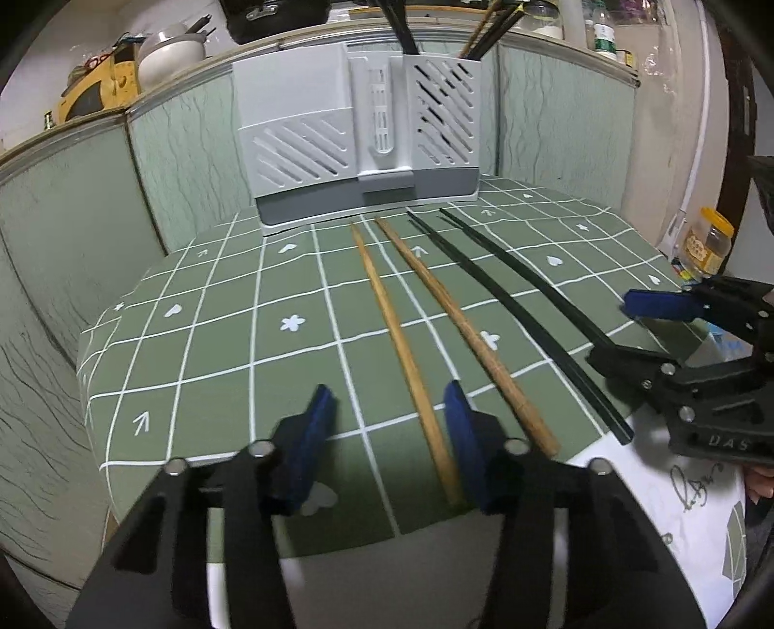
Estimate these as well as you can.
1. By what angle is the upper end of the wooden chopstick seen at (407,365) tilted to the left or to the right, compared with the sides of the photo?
To the left by 21 degrees
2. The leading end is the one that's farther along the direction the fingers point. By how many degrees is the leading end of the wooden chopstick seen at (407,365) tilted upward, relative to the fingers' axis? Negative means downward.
27
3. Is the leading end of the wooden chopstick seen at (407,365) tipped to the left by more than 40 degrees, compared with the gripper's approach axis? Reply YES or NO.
NO
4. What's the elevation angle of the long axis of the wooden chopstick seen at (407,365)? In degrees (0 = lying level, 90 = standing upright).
1 degree
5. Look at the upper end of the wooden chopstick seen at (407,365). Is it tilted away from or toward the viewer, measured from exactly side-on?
Away from the viewer
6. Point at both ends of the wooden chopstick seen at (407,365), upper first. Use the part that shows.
(353,222) and (461,506)
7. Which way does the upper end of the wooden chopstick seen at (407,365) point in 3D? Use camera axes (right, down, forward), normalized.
(-0.24, -0.64, 0.73)
